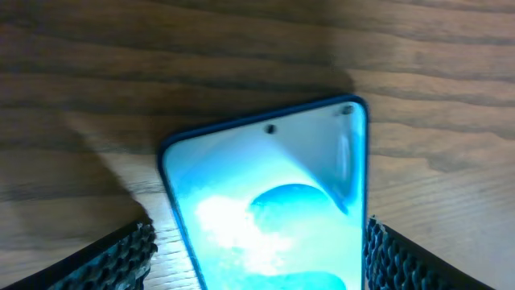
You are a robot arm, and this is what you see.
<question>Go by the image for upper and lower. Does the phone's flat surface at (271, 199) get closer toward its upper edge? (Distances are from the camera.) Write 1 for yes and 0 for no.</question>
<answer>1</answer>
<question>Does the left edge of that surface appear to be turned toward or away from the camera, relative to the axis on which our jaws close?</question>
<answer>toward</answer>
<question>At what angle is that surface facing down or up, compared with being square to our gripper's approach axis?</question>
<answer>up by 5 degrees</answer>
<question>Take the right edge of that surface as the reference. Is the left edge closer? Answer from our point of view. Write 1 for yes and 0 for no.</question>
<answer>1</answer>
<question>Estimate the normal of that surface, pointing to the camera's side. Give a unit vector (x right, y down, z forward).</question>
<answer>x=0.26, y=0.35, z=-0.90</answer>
